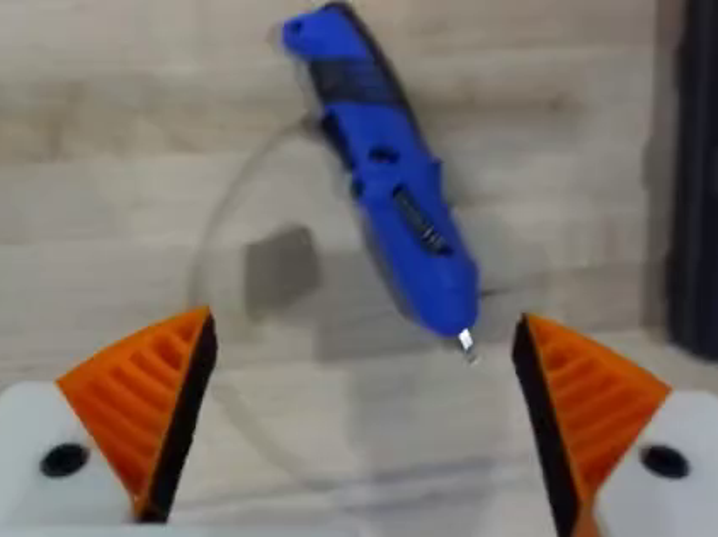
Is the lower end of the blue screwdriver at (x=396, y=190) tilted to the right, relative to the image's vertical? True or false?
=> true
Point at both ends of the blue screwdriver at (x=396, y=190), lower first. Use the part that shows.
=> (x=464, y=362) and (x=323, y=3)
